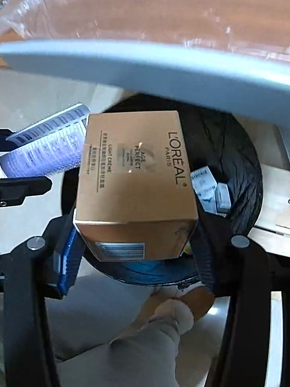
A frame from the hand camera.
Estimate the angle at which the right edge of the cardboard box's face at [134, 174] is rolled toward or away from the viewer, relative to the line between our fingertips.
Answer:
3 degrees toward.
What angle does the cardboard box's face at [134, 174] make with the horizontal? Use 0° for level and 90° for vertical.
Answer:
21 degrees.
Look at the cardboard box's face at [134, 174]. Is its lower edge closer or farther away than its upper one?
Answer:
Closer.
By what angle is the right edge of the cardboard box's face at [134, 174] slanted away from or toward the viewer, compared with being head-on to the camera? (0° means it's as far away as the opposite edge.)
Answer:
3 degrees toward.
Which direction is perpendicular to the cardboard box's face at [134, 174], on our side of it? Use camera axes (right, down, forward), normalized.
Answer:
x=-0.02, y=-0.44, z=-0.90
